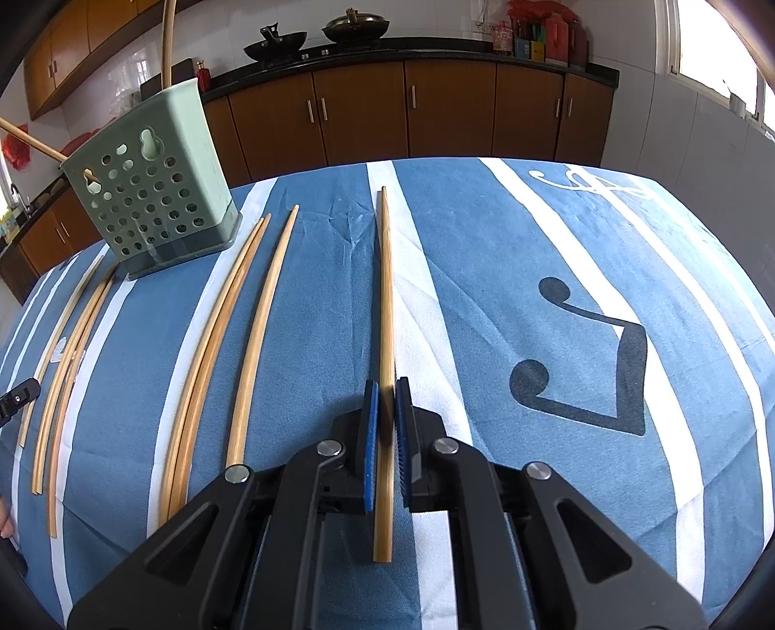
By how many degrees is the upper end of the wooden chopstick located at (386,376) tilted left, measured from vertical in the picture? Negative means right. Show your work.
Ends: upper (386,186); lower (386,562)
Result: 0
